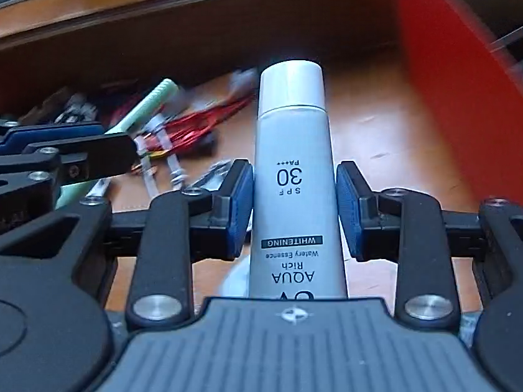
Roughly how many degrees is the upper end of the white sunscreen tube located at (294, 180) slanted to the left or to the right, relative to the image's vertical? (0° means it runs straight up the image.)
To the left by 2°.
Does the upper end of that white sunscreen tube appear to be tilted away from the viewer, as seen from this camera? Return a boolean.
True
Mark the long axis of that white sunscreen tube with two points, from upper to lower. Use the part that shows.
(290, 61) and (297, 299)
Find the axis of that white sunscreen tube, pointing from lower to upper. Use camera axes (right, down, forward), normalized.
(0.02, -0.84, 0.54)
